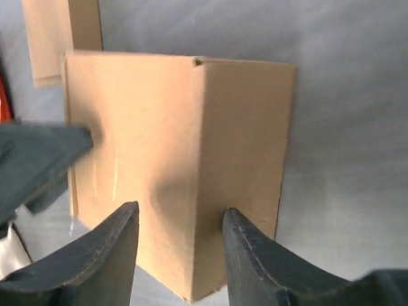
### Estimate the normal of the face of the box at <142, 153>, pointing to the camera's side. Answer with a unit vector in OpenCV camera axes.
[-0.69, 0.15, -0.70]

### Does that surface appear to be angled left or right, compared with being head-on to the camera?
Left

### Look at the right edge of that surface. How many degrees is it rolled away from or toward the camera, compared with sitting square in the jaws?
47° toward the camera

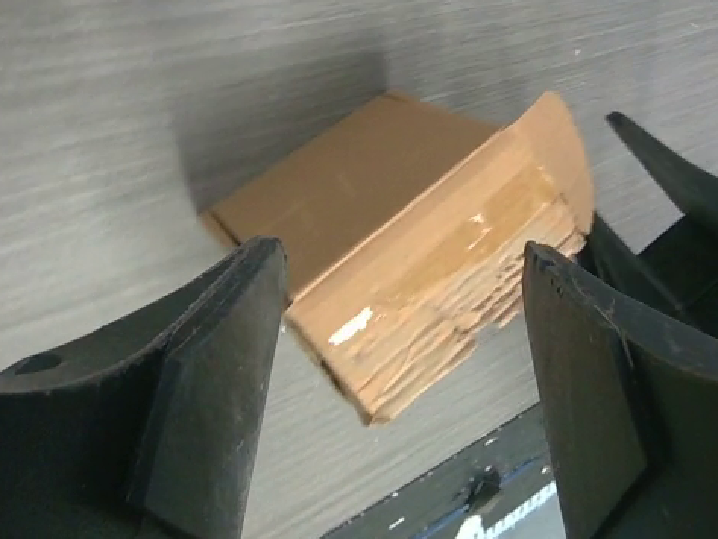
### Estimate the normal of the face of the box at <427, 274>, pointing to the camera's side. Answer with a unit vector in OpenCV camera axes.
[0.34, 0.17, -0.93]

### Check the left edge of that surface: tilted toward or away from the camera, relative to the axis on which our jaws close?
Toward the camera

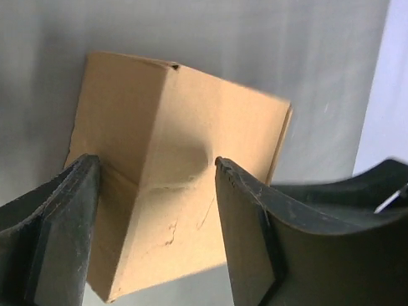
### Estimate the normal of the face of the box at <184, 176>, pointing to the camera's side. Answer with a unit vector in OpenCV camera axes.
[0.75, 0.34, -0.57]

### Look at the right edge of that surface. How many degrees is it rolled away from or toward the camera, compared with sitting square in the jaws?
42° away from the camera

